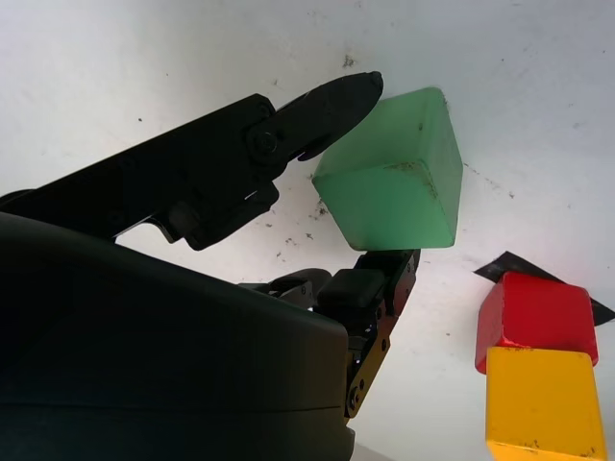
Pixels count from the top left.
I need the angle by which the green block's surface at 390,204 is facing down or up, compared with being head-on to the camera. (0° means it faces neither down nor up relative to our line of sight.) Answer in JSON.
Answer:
{"direction": "down", "degrees": 44}
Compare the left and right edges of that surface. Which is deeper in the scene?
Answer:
left
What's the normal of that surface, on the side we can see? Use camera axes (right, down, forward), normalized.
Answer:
(-0.34, 0.73, -0.60)
